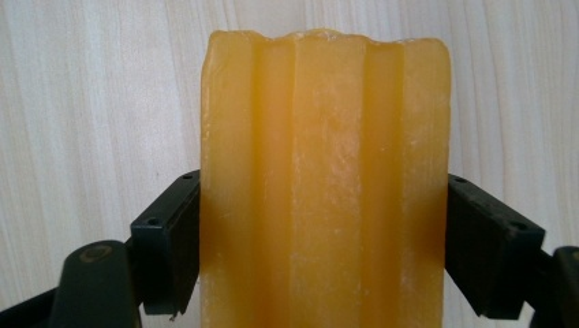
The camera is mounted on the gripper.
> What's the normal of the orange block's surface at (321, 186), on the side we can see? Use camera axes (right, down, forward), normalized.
[-0.01, 0.02, -1.00]
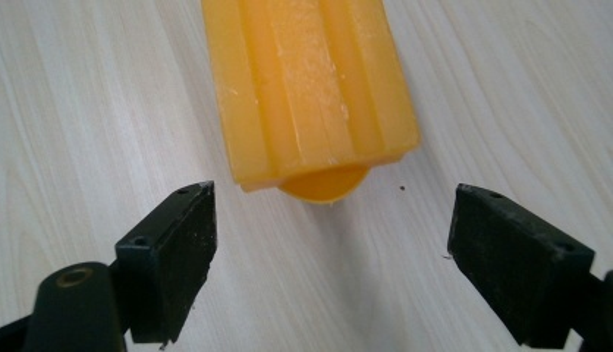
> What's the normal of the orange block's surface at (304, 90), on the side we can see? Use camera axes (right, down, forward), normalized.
[0.02, -0.16, -0.99]
